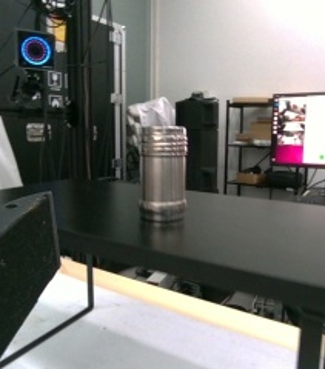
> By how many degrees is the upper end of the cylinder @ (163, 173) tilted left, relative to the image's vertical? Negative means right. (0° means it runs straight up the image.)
-3
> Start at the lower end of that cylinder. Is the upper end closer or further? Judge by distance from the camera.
Closer
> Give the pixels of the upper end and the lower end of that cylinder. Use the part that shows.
(166, 126) and (160, 221)
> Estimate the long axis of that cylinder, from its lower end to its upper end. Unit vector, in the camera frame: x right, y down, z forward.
x=0.06, y=-0.98, z=-0.18
